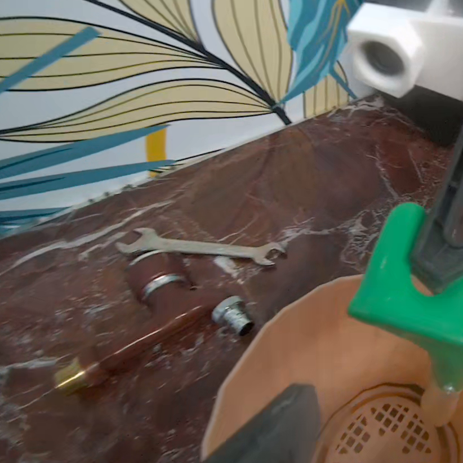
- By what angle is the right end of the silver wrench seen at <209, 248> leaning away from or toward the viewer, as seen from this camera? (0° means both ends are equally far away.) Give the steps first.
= Ends: right <283, 257>; left <117, 238>
Axis, left to right (right, down, forward): x=0.86, y=0.15, z=-0.49
Result: toward the viewer by 32°
